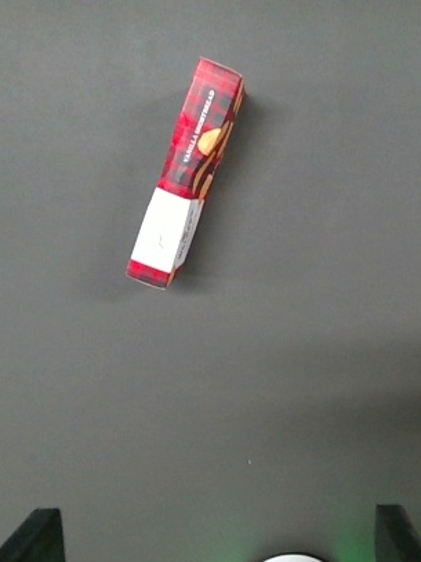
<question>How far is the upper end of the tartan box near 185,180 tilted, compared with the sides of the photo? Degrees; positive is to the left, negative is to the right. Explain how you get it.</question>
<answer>Ends: upper 225,68; lower 148,283
Result: -20</answer>
